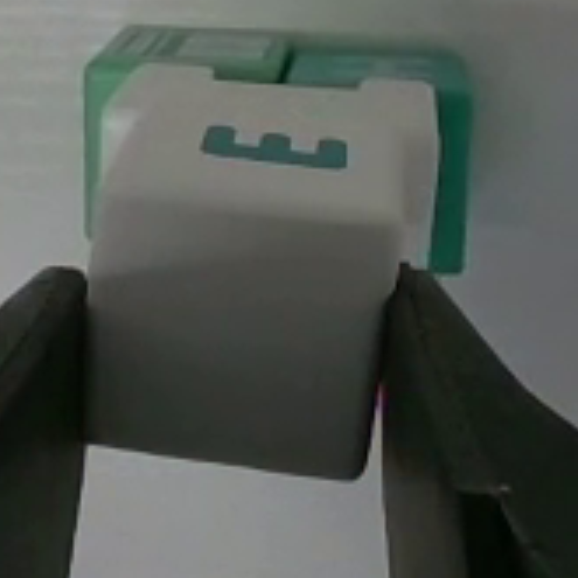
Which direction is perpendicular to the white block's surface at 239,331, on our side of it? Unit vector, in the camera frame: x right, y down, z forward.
x=-0.09, y=0.31, z=-0.95
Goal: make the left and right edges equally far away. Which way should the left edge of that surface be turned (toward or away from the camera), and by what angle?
turn it 8° toward the camera
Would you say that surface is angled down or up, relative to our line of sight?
down
